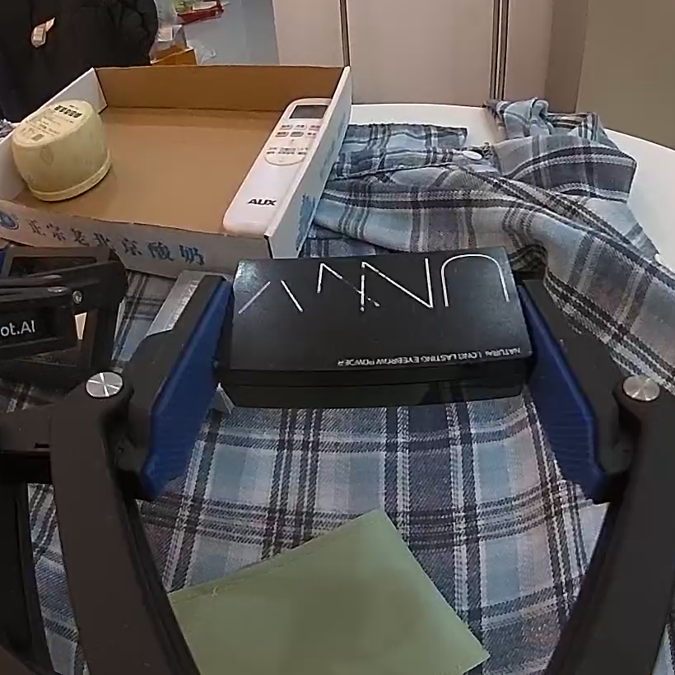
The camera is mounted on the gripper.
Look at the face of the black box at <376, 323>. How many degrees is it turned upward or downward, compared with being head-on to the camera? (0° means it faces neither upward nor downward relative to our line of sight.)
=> Upward by 33°
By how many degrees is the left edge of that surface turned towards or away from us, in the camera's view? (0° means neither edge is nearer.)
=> Away from us by 4°
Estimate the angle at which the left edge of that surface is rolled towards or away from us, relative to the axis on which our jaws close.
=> Away from us by 4°
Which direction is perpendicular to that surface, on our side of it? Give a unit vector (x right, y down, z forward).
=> x=-0.11, y=-0.52, z=-0.85
